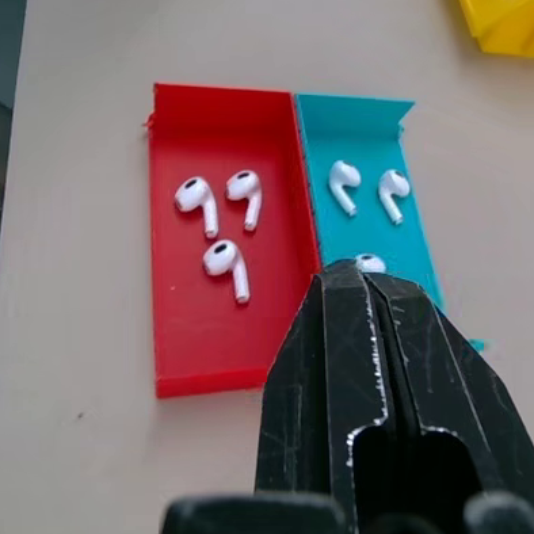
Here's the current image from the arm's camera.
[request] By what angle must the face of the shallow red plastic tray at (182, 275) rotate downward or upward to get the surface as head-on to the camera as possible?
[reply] Turn it 24° down
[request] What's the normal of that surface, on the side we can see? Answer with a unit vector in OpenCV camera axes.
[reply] x=0.15, y=-0.41, z=-0.90
